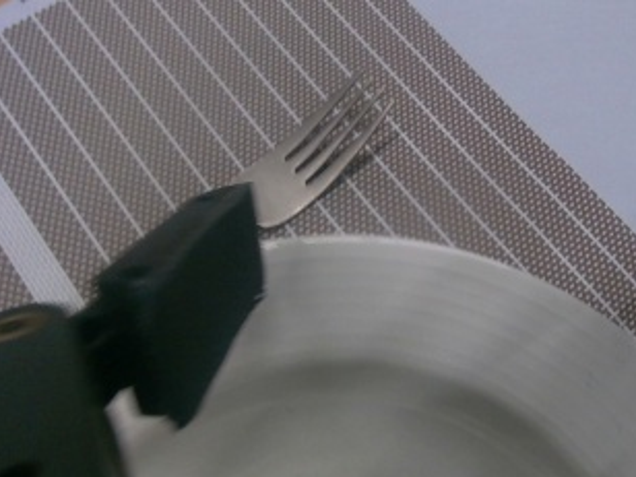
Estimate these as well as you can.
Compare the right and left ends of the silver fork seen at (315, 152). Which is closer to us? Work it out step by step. Ends: left (250, 216); right (380, 88)
Axis, right to left (right, down, forward): (-0.68, 0.73, -0.10)
Result: Left.
